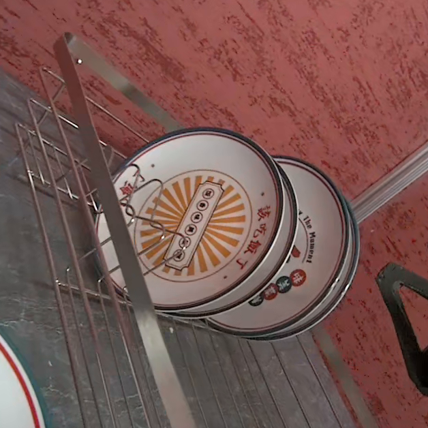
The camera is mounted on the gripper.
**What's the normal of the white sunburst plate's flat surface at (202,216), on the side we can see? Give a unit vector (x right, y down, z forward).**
x=-0.25, y=-0.52, z=-0.82

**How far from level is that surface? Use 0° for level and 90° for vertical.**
70 degrees

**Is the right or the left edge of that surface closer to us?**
the right edge

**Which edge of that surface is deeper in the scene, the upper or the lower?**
the upper edge

